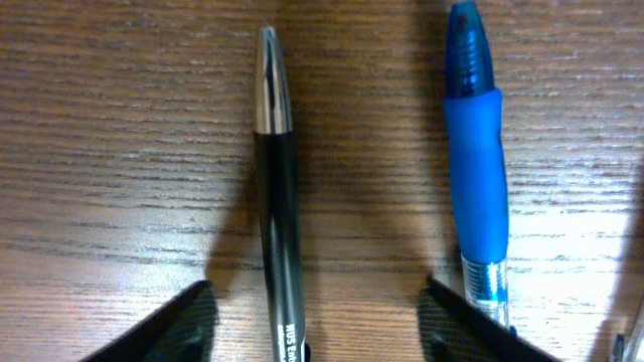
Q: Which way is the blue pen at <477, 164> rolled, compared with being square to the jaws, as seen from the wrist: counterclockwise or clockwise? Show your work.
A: Ends: upper <462, 2>; lower <490, 324>
Axis, lower to upper (right, down, forward): (-0.23, -0.92, -0.31)
Fingers: (0.01, -0.44, 0.90)
Result: Counterclockwise.
